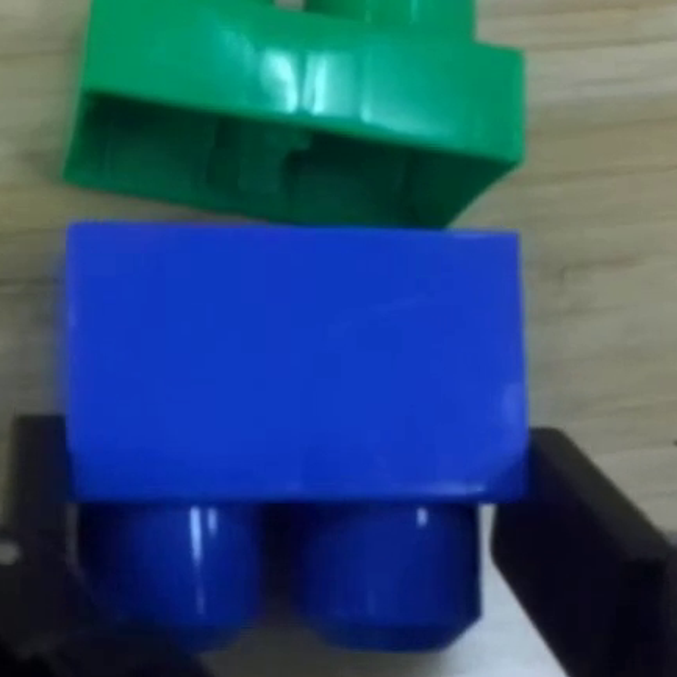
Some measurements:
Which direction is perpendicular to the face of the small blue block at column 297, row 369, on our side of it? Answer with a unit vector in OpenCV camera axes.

[0.32, -0.09, -0.94]

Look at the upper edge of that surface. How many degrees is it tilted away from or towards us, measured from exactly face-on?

away by 4°

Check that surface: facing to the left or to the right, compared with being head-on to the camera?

right

